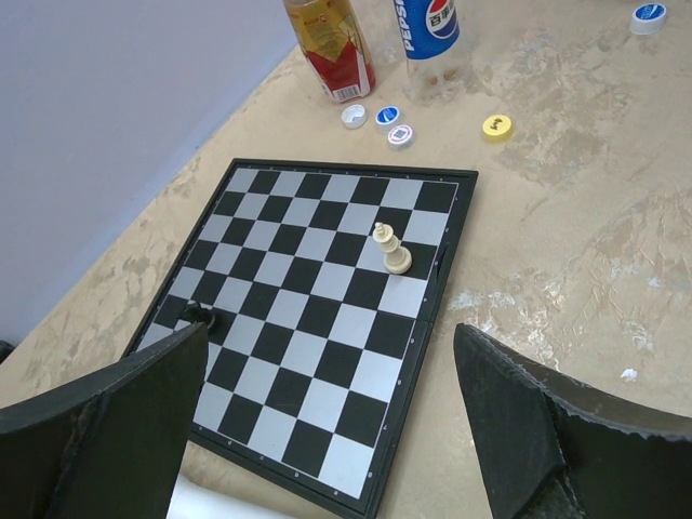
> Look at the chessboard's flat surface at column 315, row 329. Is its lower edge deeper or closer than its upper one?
closer
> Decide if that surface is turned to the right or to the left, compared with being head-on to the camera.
left
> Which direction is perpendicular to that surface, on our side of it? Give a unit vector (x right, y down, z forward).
x=-0.36, y=-0.48, z=-0.80
